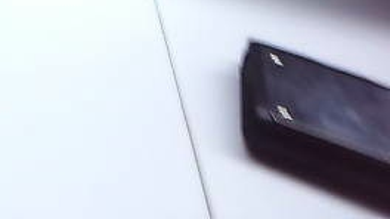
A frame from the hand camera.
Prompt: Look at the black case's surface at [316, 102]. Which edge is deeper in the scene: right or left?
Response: the right edge

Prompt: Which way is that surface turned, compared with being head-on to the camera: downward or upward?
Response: upward

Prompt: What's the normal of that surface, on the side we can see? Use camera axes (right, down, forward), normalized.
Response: (0.41, -0.63, -0.65)

